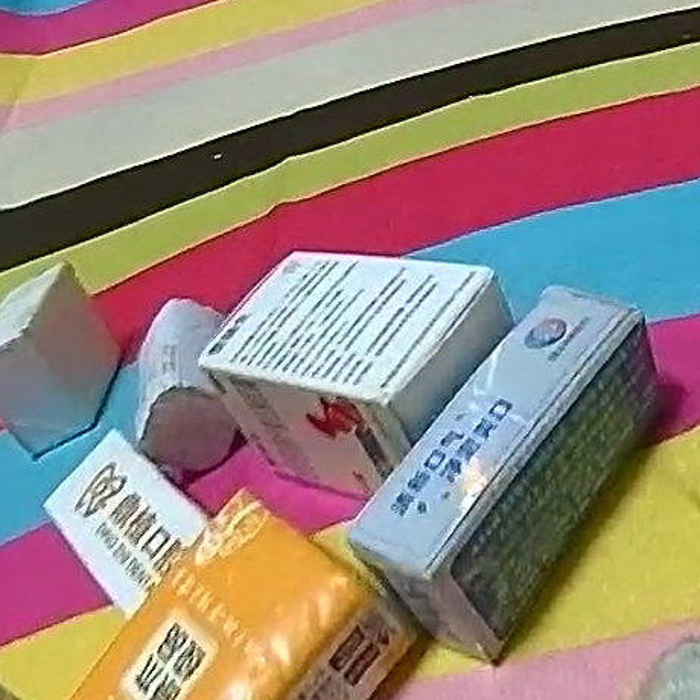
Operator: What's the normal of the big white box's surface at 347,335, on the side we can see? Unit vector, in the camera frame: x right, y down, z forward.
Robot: (-0.45, -0.67, -0.59)
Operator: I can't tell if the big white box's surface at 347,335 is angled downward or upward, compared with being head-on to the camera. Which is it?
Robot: Up.
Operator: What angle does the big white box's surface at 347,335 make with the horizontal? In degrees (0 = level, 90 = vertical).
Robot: 4°.
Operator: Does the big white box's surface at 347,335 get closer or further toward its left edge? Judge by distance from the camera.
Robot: Further.
